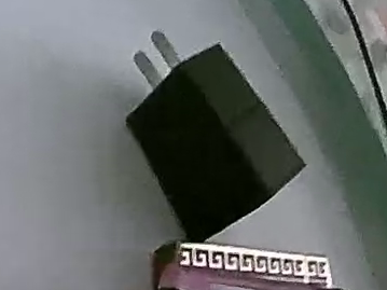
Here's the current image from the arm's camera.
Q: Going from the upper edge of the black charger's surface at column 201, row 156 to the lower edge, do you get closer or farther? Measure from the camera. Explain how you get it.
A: Normal (right, down, forward): [-0.59, 0.31, -0.74]
Result: farther
